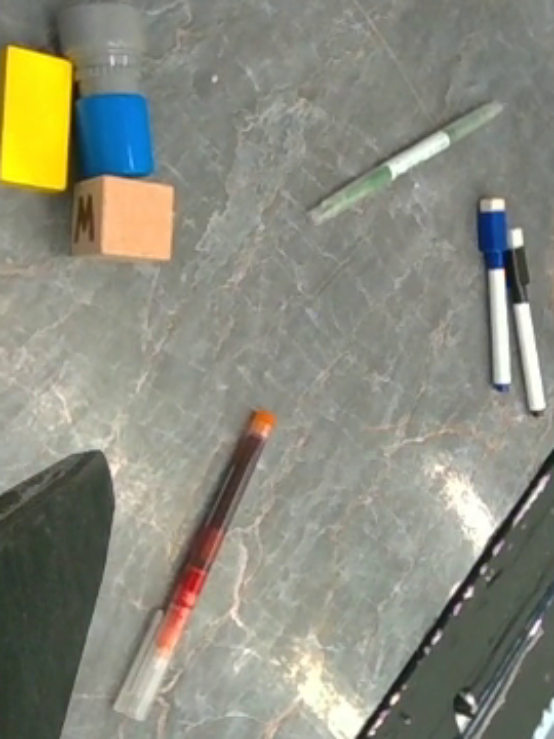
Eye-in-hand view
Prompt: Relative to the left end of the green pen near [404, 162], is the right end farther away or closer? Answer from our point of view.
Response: farther away

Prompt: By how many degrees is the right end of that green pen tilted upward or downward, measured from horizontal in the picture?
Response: up by 31 degrees

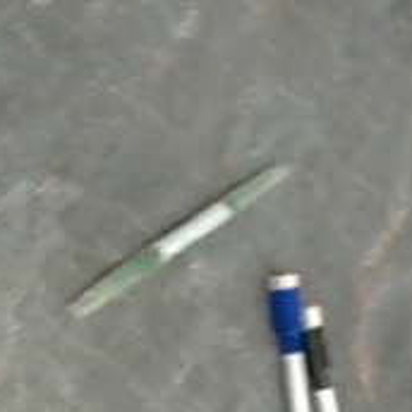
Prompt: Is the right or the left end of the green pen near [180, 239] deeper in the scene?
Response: right

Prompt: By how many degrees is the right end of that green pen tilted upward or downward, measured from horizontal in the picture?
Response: up by 34 degrees

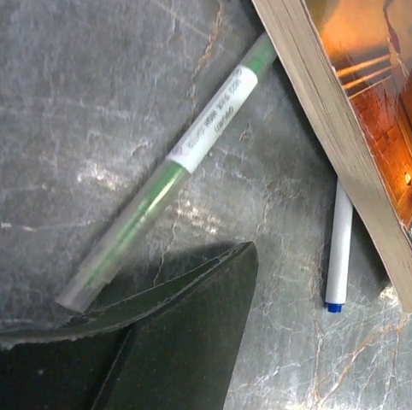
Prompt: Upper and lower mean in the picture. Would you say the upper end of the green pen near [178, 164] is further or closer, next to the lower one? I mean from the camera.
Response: further

